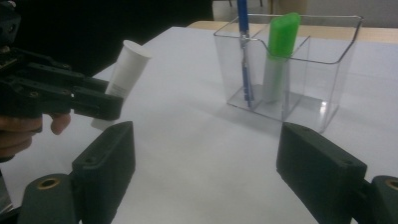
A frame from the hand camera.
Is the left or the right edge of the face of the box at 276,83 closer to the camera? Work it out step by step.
Normal (right, down, forward): x=-0.63, y=0.62, z=-0.47
Result: The right edge.

